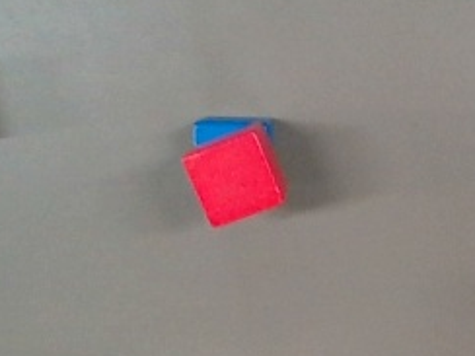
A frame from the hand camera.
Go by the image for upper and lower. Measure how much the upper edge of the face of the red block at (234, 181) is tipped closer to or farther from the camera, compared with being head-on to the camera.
Closer by 8 degrees

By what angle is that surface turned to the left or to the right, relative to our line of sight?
Left by 10 degrees

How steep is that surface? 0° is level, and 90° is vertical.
2 degrees

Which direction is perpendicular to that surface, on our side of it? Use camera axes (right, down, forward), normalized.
x=-0.16, y=0.12, z=-0.98

